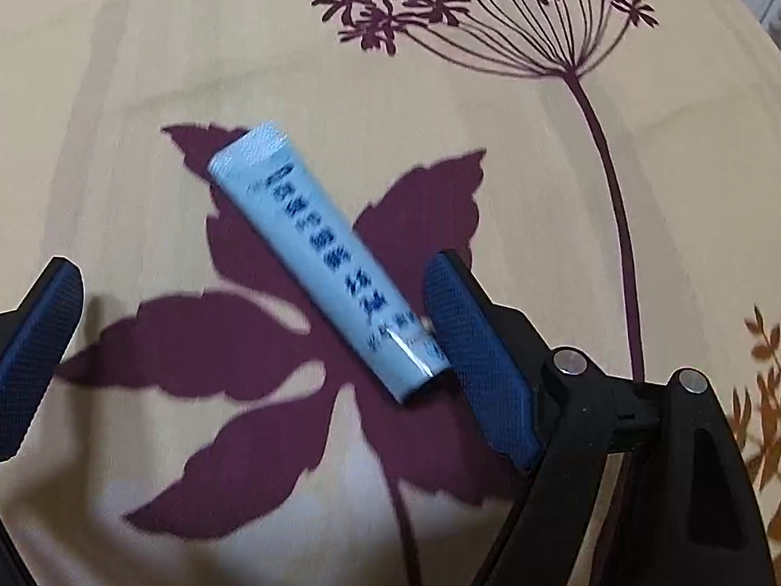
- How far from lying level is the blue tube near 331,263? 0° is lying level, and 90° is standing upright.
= 1 degree
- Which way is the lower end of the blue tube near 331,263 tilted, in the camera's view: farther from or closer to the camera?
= closer
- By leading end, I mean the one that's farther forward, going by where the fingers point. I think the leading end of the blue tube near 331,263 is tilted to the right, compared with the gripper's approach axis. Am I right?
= no
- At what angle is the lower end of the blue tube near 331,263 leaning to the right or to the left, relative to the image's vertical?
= 37 degrees right
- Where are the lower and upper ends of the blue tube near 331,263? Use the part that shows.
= 425,386 and 236,138
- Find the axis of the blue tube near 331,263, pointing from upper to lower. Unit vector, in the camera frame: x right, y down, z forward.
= [0.61, 0.77, -0.19]
